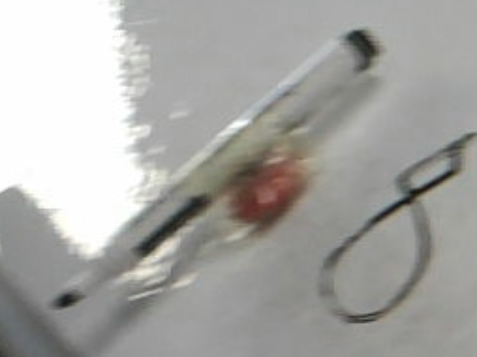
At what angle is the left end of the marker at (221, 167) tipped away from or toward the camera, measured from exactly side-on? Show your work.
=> Ends: left (58, 309); right (370, 36)
Axis, right to left (right, down, forward): x=-0.73, y=0.68, z=0.09
Result: 5° away.
